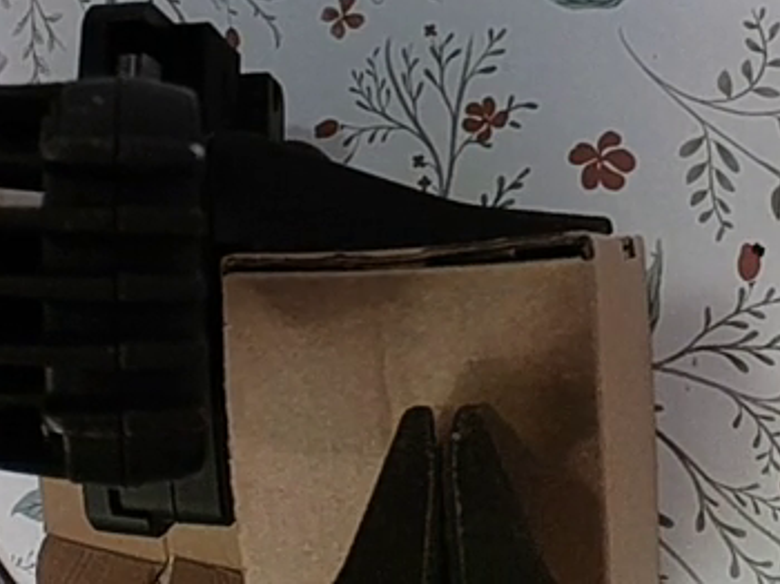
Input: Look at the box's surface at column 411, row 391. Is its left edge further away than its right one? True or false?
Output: true
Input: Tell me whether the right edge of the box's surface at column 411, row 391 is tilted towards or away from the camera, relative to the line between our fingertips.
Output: towards
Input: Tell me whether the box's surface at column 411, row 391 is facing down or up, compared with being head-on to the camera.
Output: down
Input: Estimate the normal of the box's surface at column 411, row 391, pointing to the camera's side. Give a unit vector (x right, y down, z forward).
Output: x=-0.35, y=0.08, z=-0.93
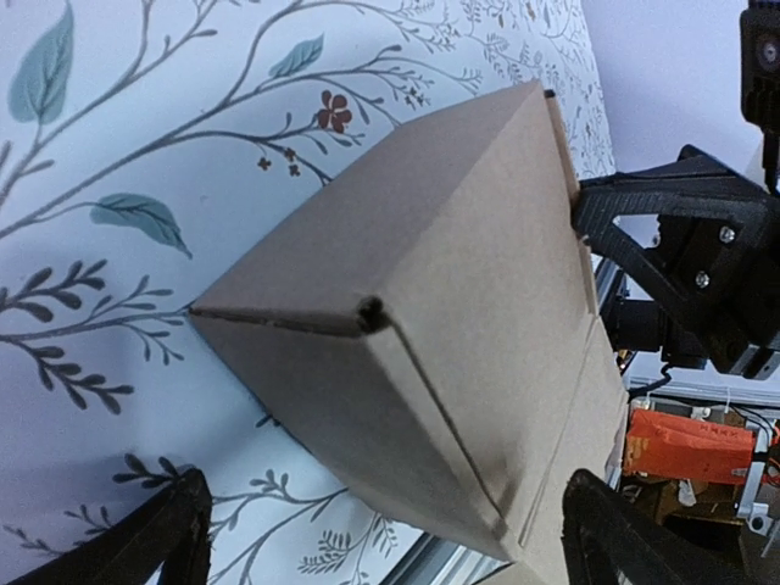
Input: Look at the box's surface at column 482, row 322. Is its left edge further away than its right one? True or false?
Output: false
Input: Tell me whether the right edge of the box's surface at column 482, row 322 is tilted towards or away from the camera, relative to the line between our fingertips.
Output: away
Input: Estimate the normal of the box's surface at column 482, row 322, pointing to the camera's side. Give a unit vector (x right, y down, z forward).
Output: x=0.77, y=-0.04, z=-0.64
